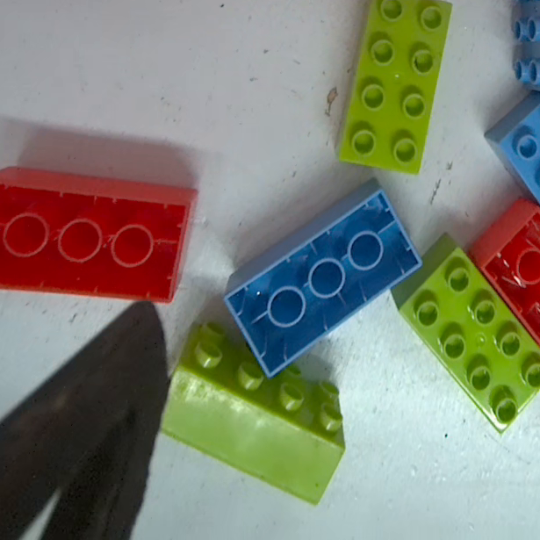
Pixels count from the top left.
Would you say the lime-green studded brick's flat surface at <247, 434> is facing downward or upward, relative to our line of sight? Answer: down
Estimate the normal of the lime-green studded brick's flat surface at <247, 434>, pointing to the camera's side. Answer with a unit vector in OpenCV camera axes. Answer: (-0.04, 0.33, -0.94)
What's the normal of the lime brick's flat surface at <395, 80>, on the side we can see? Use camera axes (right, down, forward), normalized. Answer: (0.01, 0.32, -0.95)
